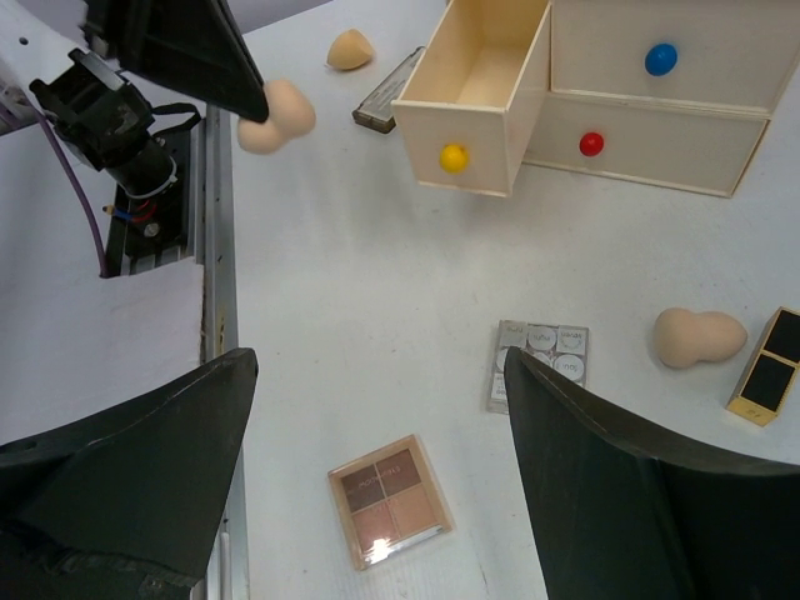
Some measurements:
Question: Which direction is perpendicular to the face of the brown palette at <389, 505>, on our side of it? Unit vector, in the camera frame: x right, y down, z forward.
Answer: [-0.23, -0.52, -0.82]

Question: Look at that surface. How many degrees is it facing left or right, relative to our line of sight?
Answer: Left by 15°

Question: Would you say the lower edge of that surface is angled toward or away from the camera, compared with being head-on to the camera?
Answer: Toward

